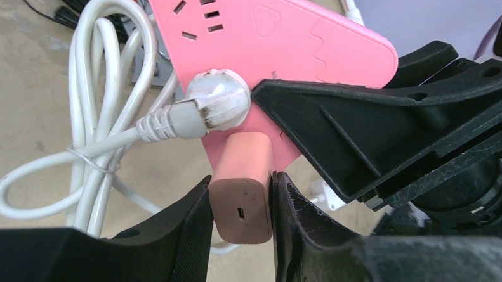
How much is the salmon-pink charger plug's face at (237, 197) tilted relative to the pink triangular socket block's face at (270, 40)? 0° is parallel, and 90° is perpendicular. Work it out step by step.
Normal (right, down, forward): x=-0.11, y=0.40, z=-0.91
Other normal: x=-0.05, y=0.49, z=-0.87
Result: 6 deg
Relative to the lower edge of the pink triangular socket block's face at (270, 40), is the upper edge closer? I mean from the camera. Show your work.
Normal (right, down, forward): x=-0.05, y=0.49, z=-0.87
Result: yes
